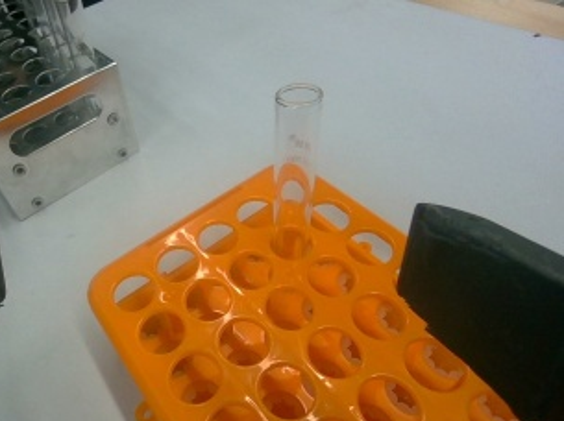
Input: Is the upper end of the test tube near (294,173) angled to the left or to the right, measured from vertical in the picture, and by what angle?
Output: To the right by 4 degrees.
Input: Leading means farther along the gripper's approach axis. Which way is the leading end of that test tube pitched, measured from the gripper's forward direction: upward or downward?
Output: Downward.
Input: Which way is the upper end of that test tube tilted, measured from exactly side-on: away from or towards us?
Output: Towards us.
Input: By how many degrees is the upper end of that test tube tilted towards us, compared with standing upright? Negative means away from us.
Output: -1
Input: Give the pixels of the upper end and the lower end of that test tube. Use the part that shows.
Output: (300,83) and (288,258)
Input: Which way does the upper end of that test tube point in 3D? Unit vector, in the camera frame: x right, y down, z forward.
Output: (0.02, -0.67, -0.74)
